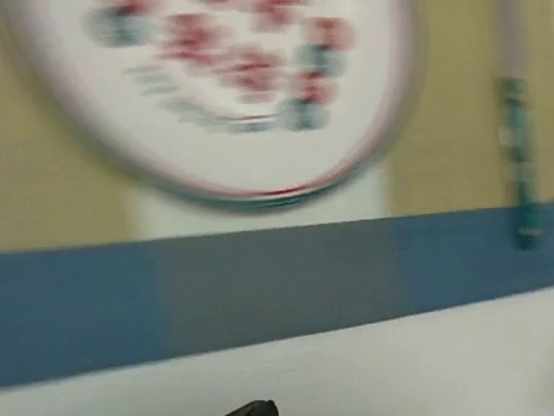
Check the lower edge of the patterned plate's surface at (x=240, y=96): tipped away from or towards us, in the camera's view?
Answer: towards
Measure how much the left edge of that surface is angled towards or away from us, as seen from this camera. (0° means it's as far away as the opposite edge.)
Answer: 9° towards
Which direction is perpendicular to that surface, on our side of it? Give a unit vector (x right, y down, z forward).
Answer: [0.19, -0.11, -0.98]
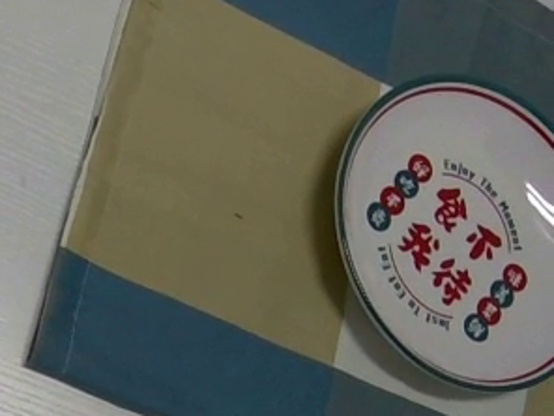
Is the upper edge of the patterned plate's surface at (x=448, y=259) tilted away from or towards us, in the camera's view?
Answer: away
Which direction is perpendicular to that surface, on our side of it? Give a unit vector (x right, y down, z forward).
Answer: [0.58, -0.36, -0.73]
